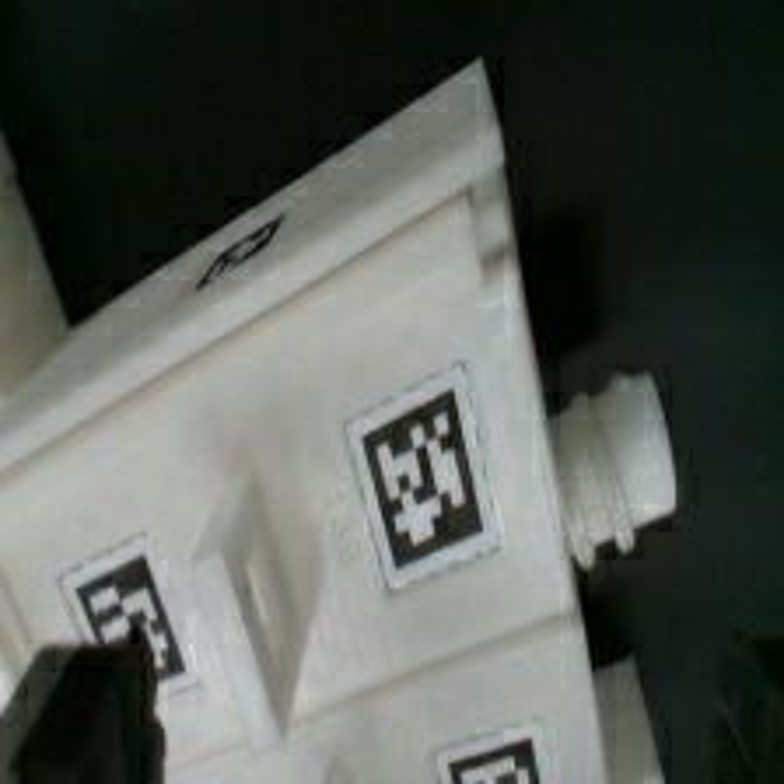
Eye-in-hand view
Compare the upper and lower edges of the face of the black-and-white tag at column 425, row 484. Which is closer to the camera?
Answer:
Upper
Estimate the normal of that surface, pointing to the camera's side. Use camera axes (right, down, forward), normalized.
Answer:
[-0.09, 0.45, -0.89]
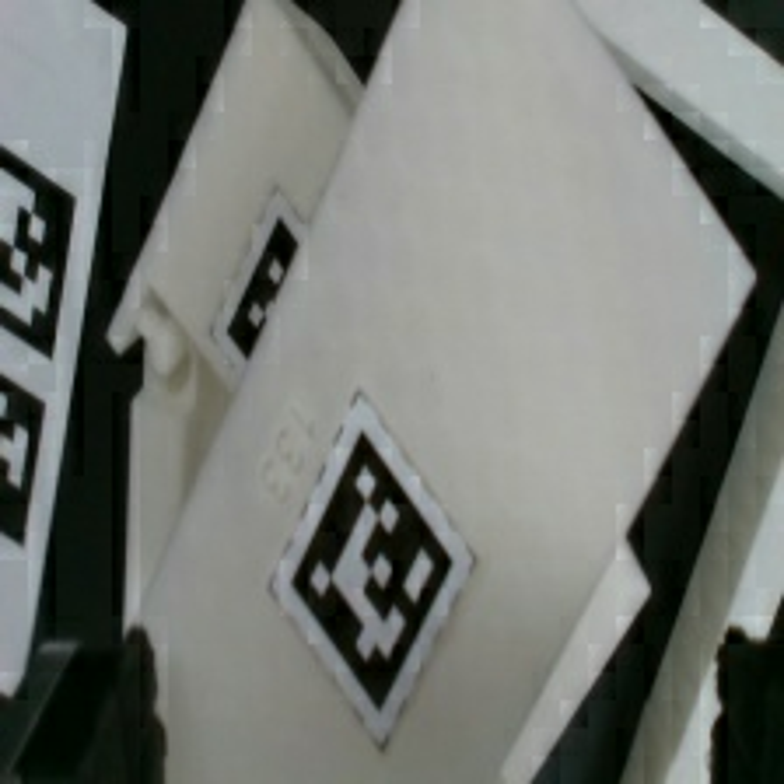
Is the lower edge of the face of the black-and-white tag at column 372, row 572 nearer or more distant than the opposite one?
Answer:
More distant
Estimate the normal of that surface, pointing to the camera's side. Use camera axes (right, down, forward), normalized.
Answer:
[-0.08, 0.14, -0.99]
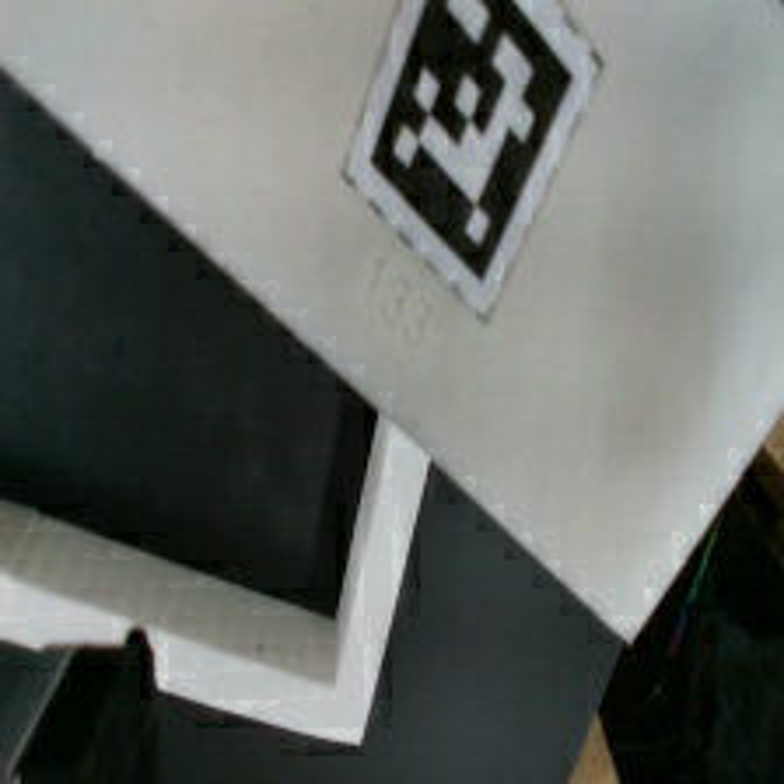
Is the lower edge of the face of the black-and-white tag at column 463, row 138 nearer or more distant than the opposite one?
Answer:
More distant
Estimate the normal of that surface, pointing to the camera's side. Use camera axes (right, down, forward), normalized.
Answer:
[0.03, 0.52, -0.85]
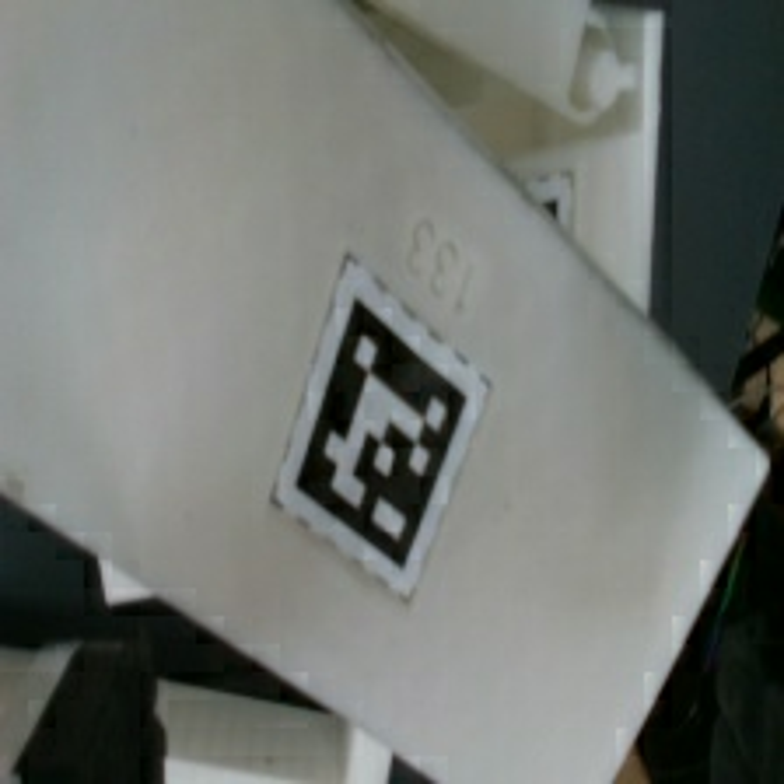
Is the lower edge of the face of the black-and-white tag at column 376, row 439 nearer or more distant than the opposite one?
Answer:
More distant
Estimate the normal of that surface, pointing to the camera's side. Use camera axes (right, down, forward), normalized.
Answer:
[0.10, 0.41, -0.91]
